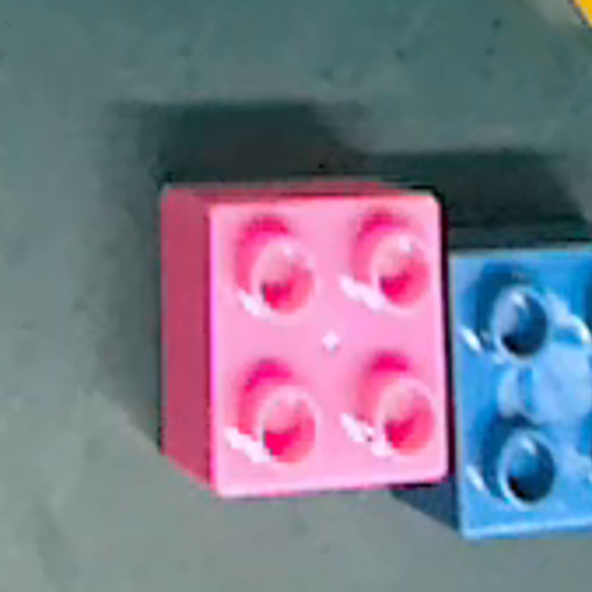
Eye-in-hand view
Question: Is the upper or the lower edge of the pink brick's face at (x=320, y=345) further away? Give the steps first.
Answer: Normal (right, down, forward): (0.37, 0.16, -0.91)
Result: Lower

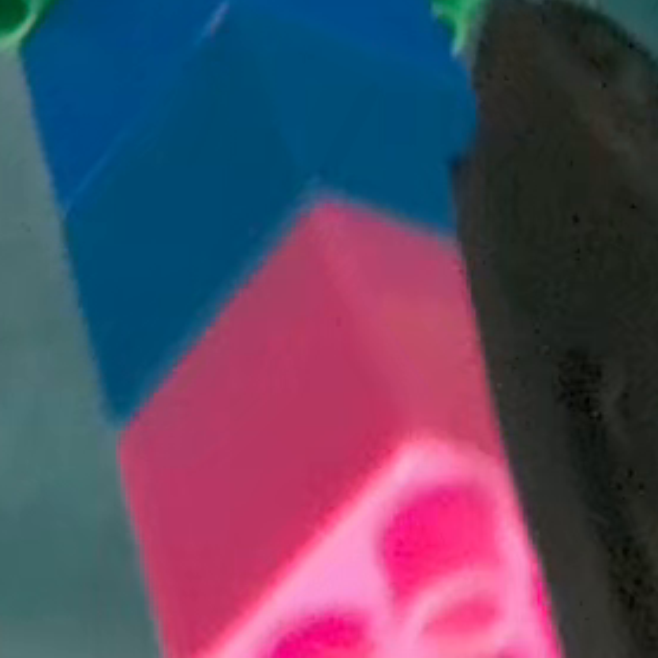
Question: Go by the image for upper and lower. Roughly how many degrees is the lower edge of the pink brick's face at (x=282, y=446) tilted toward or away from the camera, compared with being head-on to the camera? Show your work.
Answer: Normal (right, down, forward): (-0.67, -0.20, -0.72)
Result: 14° toward

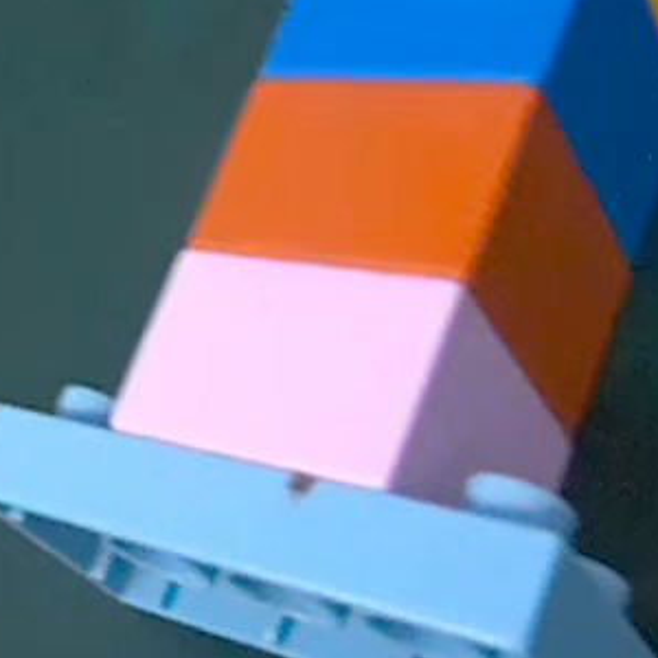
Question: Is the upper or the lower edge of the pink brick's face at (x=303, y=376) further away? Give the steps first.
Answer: Normal (right, down, forward): (-0.41, -0.49, -0.77)
Result: Upper

